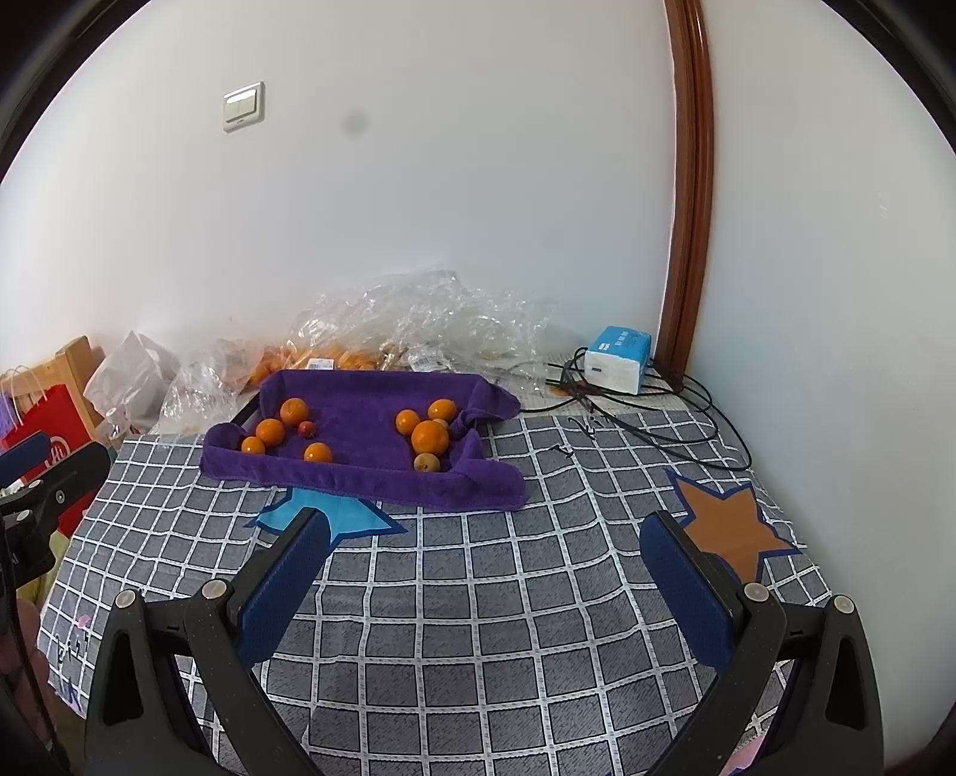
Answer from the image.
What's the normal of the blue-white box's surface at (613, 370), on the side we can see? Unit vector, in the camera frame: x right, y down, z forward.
(-0.52, 0.37, -0.77)
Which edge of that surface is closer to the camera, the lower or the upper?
the upper edge
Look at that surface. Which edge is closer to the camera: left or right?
the right edge
